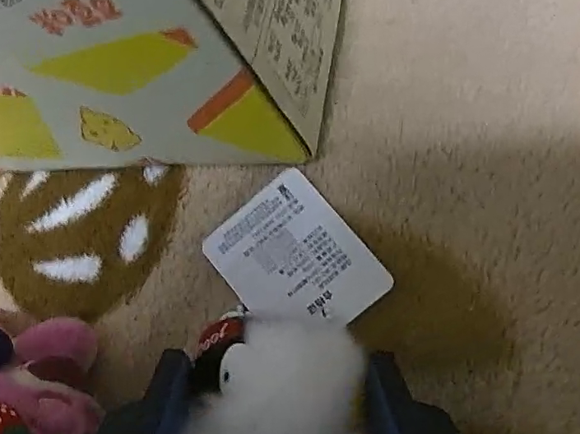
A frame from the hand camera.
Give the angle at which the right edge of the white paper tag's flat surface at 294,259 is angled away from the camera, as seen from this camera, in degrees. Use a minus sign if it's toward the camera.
-18
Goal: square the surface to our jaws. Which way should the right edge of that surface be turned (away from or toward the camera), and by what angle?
Turn it 19° away from the camera.
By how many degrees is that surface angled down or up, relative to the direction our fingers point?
32° up.
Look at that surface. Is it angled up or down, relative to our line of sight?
Up.
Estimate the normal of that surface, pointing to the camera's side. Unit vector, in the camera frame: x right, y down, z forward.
[-0.31, -0.31, -0.90]
